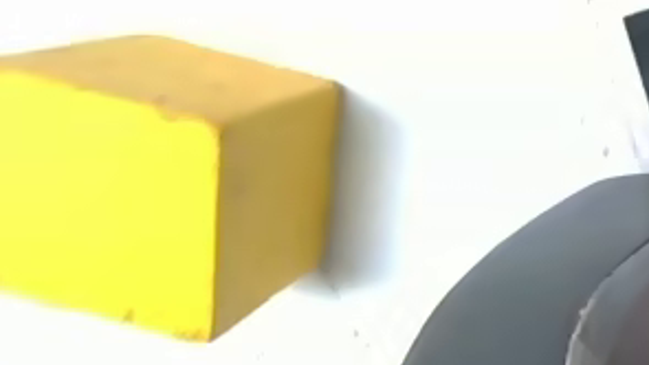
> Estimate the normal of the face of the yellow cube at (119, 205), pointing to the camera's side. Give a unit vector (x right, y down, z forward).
(-0.42, 0.26, -0.87)
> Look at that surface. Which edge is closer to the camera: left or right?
the right edge
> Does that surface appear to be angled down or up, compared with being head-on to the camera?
down
